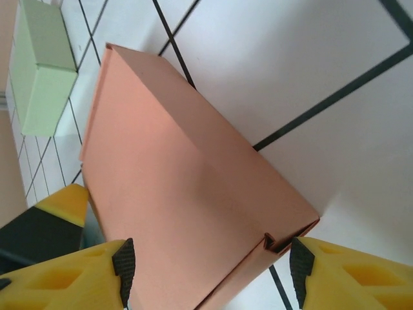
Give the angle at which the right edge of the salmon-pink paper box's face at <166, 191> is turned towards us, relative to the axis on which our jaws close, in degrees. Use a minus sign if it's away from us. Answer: 43
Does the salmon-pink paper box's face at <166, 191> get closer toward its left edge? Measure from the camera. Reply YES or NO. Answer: NO
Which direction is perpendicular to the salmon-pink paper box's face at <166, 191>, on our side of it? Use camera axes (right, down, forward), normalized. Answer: (-0.69, 0.06, -0.72)
